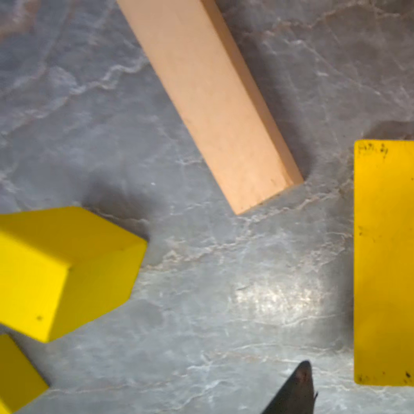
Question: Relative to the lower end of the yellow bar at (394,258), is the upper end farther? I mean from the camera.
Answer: no

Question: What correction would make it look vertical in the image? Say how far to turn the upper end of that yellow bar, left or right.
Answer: turn it 3° left

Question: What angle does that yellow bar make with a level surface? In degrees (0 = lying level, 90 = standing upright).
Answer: 2°

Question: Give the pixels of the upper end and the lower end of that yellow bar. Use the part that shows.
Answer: (400,140) and (388,386)

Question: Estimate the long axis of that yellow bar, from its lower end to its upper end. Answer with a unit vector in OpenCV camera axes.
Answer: [-0.04, -1.00, -0.09]

